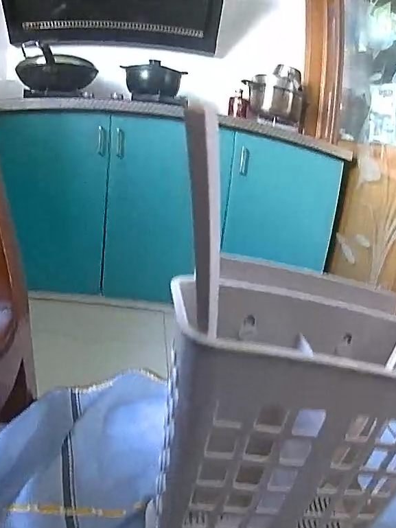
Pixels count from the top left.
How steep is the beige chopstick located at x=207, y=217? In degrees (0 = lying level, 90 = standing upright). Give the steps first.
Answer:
Ends: lower x=206, y=335; upper x=200, y=100
Axis, upper to lower (right, down, forward): x=-0.01, y=0.85, z=0.53
Up: x=0.19, y=-0.94, z=-0.28
Result: 72°
